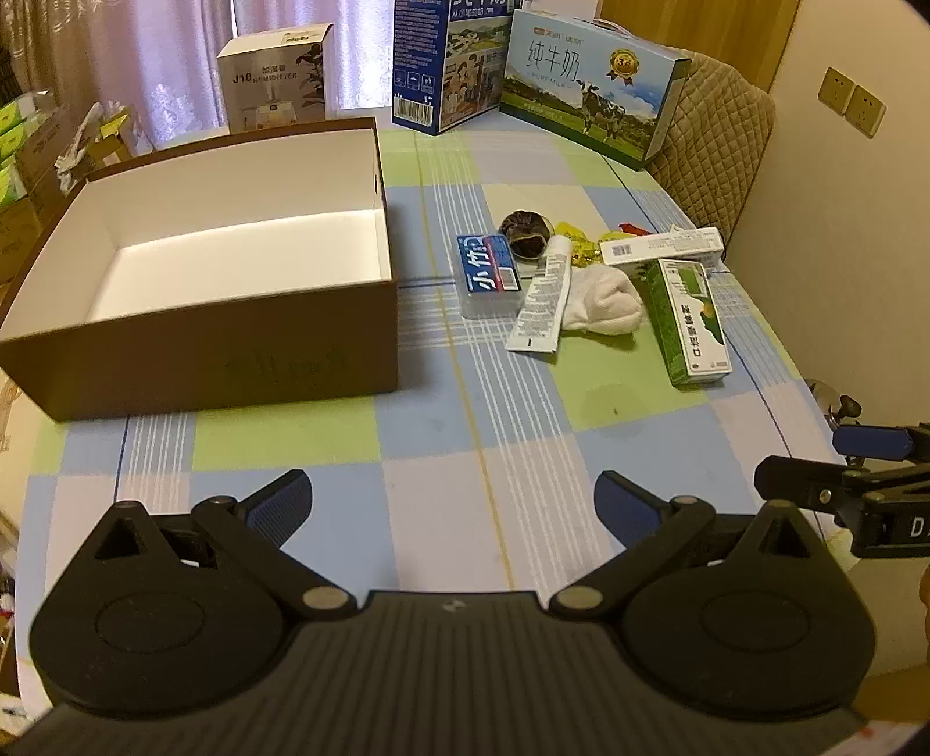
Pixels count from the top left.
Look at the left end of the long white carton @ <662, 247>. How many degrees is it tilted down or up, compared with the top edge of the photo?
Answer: 6 degrees down
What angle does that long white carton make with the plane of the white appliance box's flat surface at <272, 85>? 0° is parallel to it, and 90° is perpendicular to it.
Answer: 10 degrees
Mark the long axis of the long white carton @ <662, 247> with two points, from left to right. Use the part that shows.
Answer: <601, 255> and <723, 241>
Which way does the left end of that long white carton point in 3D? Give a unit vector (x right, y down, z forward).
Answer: [-0.96, 0.12, 0.27]
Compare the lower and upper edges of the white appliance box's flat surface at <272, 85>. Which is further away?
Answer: lower
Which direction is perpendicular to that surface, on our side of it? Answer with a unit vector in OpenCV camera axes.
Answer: [0.14, 0.83, -0.54]
